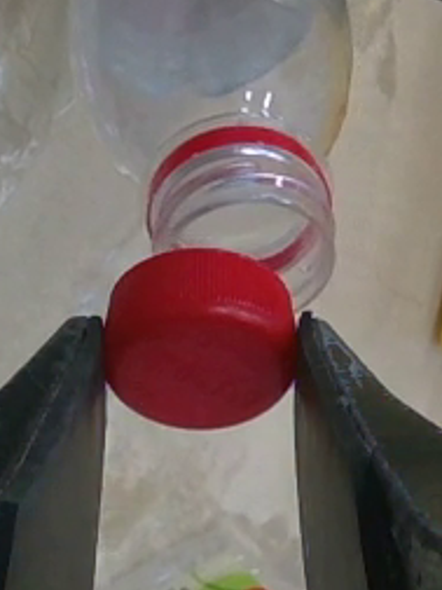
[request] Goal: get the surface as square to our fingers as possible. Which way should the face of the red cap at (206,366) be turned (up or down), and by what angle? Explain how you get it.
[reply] Normal (right, down, forward): (0.04, 0.70, -0.71)
Fingers: (-0.01, -0.81, 0.58)
Result: Turn it 10 degrees down.
